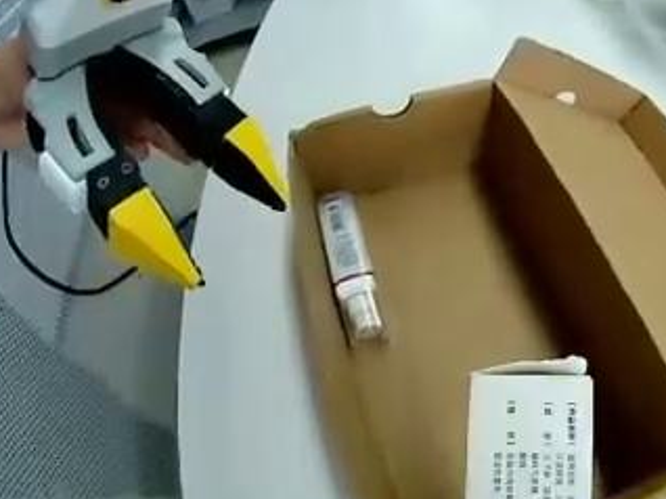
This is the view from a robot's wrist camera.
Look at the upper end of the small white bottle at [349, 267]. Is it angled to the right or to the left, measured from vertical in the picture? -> To the left
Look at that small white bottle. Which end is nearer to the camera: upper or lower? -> The lower end
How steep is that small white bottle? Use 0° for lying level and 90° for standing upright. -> 3 degrees
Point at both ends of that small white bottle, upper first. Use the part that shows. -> [331, 192] and [371, 341]
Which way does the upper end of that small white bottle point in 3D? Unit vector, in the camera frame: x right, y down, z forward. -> x=-0.21, y=-0.80, z=0.56
